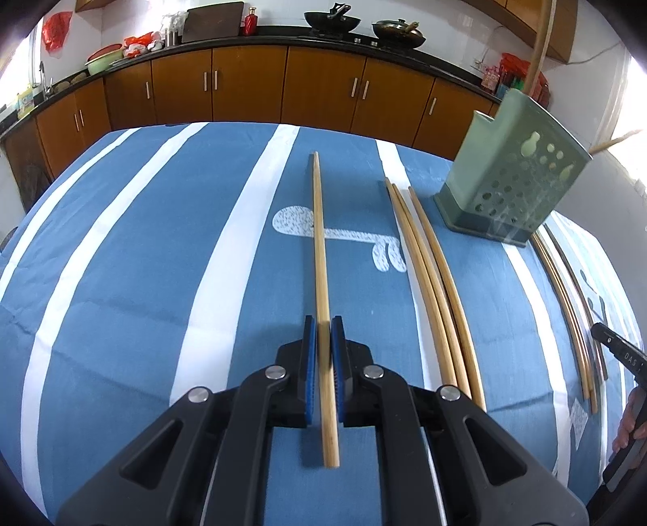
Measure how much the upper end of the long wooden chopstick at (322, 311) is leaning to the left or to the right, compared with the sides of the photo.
Left by 3 degrees.
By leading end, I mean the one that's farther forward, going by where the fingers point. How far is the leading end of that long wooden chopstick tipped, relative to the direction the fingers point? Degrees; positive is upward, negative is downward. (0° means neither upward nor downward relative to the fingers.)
36
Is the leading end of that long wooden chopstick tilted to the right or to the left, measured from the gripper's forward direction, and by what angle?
Left by 3 degrees.
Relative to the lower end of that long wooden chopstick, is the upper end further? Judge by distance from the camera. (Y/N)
Y
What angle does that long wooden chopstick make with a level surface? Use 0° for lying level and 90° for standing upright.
1 degree.
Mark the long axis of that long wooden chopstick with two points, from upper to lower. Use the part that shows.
(315, 151) and (330, 467)
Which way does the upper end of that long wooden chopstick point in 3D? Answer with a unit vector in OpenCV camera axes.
x=-0.04, y=-0.78, z=0.63
